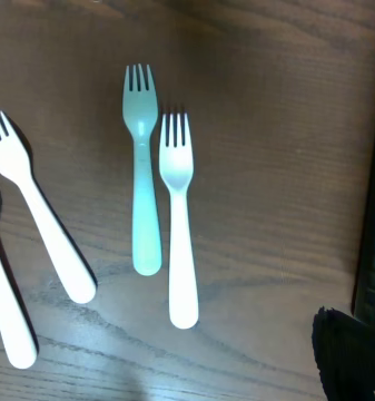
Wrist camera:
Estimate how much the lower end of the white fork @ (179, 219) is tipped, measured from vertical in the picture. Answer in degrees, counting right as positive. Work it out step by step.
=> Ends: lower (185, 328); upper (172, 113)
Result: 3
